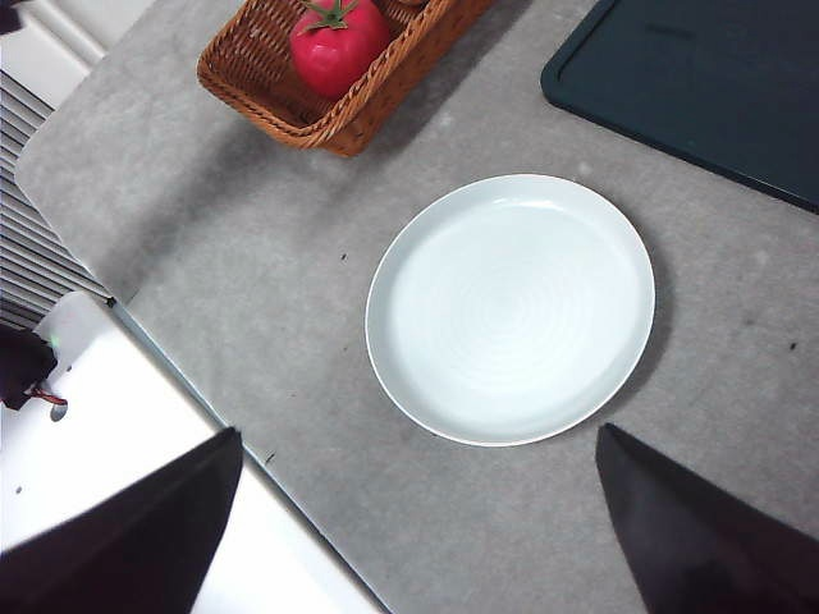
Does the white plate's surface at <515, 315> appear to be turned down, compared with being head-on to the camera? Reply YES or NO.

NO

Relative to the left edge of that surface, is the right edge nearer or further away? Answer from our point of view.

nearer

